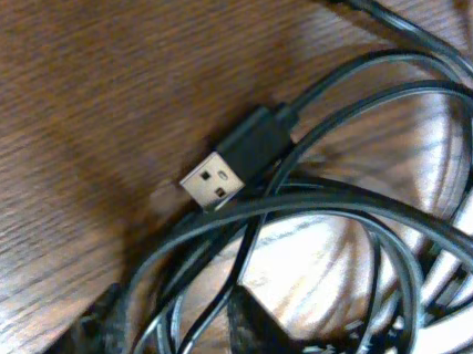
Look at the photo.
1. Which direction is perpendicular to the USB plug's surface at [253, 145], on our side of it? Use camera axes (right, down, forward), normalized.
(0.38, 0.28, -0.88)
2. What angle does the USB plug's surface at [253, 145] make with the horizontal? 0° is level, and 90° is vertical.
7°
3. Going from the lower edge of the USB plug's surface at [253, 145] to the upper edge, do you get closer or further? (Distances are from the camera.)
closer
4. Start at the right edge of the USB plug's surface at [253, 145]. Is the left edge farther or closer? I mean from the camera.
closer
